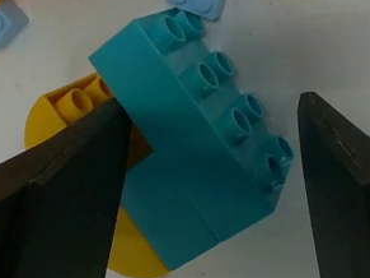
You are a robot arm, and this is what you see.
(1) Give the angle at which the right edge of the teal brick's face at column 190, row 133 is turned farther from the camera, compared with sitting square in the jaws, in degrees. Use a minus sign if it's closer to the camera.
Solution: -14
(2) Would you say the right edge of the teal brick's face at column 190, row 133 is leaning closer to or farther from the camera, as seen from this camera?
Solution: Closer to the camera.
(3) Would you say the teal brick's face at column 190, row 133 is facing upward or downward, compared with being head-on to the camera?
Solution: Downward.
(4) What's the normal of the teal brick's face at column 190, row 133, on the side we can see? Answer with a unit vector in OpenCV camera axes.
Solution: [-0.33, 0.33, -0.88]
